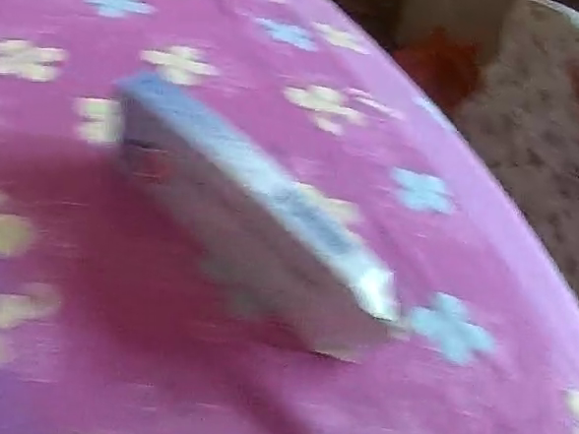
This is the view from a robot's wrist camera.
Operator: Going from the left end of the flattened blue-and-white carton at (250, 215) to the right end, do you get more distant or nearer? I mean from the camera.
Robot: Nearer
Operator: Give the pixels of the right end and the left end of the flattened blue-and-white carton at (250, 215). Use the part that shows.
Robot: (379, 347) and (110, 94)
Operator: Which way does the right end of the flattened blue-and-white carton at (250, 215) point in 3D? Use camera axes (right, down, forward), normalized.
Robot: (0.71, 0.66, -0.24)
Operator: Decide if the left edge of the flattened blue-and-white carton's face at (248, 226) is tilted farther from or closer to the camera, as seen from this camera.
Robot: Farther
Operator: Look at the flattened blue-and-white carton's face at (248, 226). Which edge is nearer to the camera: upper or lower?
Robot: Upper
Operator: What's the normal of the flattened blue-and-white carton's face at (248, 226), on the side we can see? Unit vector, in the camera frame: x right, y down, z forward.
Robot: (-0.63, 0.45, -0.63)
